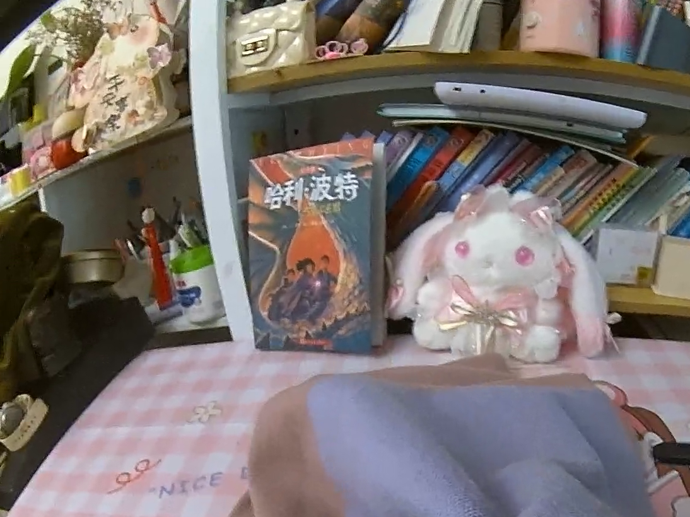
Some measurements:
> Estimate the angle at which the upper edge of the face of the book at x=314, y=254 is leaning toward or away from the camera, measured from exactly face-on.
Toward the camera by 3°.
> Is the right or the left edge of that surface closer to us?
The right edge.
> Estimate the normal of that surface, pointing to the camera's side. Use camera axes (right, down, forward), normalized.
(-0.50, 0.05, -0.87)
